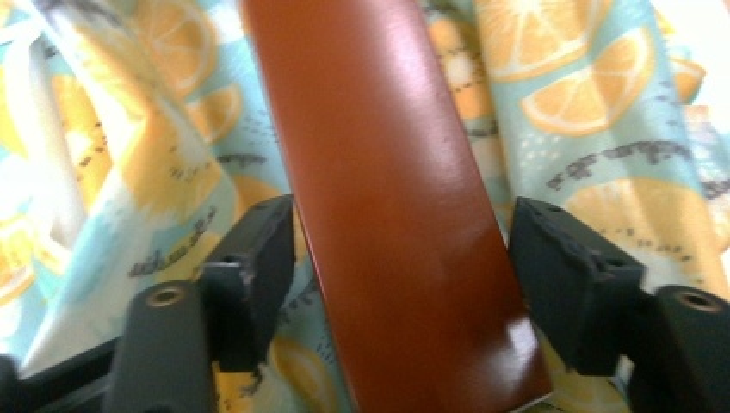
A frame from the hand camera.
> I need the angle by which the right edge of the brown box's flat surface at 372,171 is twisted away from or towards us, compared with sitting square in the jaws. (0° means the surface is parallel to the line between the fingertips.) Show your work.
Normal (right, down, forward): x=0.08, y=-0.13, z=-0.99
Line between the fingertips: x=1.00, y=0.01, z=0.01
Result: away by 4 degrees
